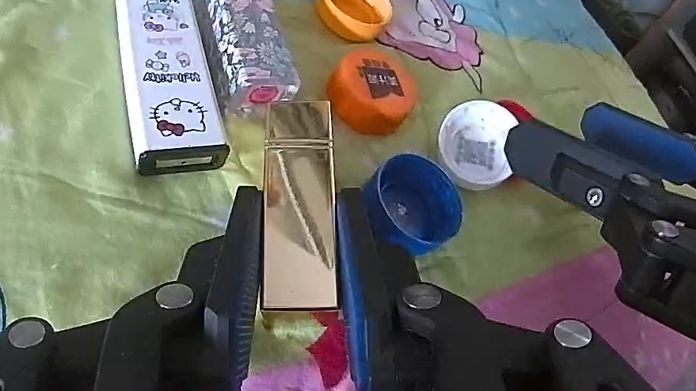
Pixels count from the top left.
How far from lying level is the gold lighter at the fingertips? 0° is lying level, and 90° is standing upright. 0°
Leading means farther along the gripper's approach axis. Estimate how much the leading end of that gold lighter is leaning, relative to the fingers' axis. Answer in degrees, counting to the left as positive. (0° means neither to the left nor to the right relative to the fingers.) 1
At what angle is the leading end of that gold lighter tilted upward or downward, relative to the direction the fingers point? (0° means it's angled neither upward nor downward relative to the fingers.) 32° up
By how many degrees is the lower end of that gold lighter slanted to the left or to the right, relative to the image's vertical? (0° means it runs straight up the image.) 1° right
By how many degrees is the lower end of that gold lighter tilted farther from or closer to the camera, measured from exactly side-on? 28° closer
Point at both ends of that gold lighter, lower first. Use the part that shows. (x=302, y=310) and (x=297, y=102)
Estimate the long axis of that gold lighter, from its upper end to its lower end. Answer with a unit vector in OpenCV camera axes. (0.08, 0.88, -0.47)
